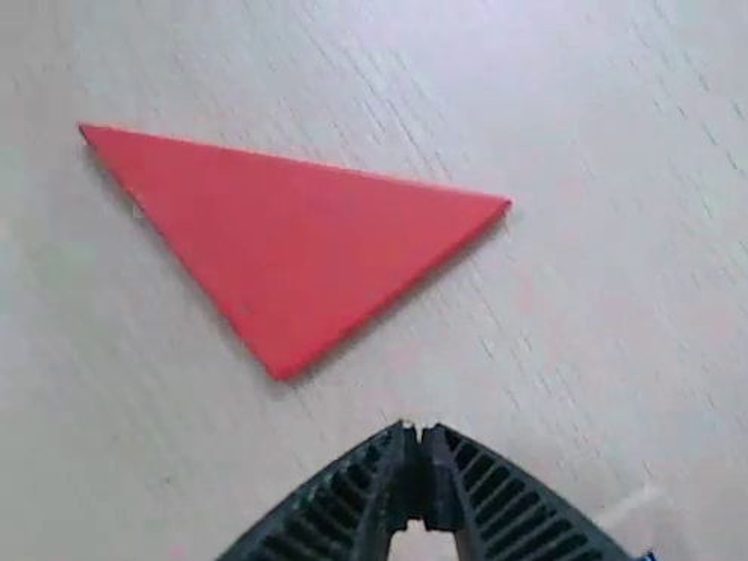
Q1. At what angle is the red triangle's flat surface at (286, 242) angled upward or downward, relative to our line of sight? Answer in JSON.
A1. {"direction": "up", "degrees": 12}

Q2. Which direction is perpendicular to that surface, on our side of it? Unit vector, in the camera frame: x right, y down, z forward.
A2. (-0.02, -0.15, -0.99)

